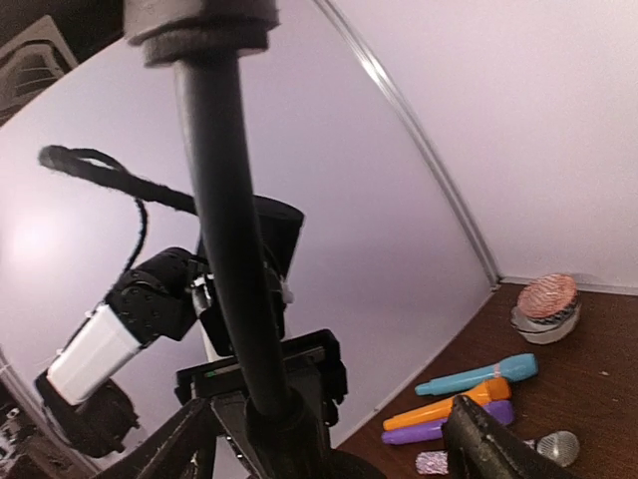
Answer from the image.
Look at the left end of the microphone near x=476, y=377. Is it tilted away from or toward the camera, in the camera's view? away
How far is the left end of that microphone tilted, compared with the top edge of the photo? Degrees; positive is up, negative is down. -14
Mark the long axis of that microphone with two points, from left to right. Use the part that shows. x=415, y=390 and x=536, y=360
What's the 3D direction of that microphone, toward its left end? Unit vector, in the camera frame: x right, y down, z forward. (-0.67, 0.40, 0.62)
